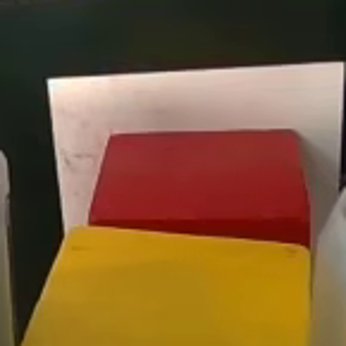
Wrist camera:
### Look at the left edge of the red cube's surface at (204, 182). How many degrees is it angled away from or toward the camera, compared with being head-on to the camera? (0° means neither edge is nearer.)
away from the camera by 3 deg

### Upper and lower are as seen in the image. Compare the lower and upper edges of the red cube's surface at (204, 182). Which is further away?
the upper edge

